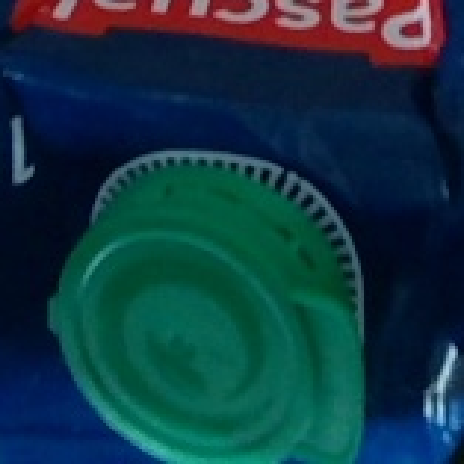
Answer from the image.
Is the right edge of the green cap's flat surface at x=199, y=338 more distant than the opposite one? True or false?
false
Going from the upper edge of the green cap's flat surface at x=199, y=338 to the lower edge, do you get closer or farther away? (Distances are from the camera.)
farther away
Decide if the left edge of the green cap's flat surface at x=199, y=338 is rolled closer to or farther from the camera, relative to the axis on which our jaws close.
farther from the camera
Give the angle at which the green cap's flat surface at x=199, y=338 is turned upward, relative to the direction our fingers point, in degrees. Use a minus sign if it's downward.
-10
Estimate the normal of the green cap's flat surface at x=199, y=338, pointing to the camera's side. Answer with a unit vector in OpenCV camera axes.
[-0.22, 0.62, -0.75]
